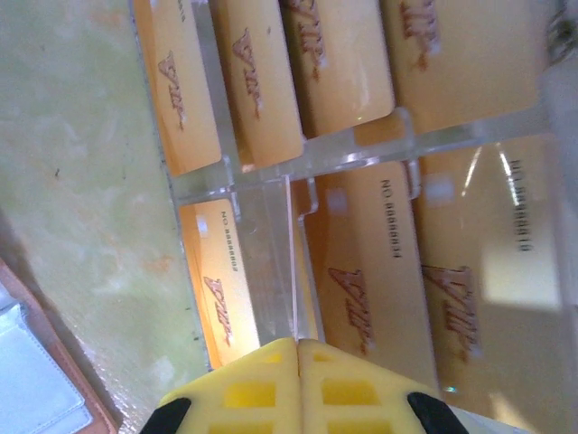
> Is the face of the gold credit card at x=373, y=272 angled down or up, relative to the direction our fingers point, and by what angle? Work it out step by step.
Normal (right, down, forward): (-0.66, 0.21, -0.72)
Fingers: (0.01, -0.42, 0.91)
Result: 10 deg up
